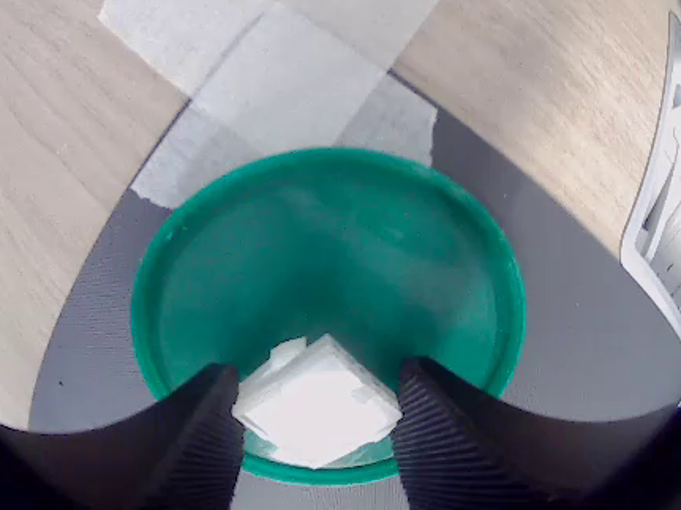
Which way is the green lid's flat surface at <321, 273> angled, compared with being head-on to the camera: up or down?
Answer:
Down
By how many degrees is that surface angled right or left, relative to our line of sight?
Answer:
2° right
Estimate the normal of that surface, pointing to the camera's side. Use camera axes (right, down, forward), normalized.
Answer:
(0.08, 0.12, -0.99)
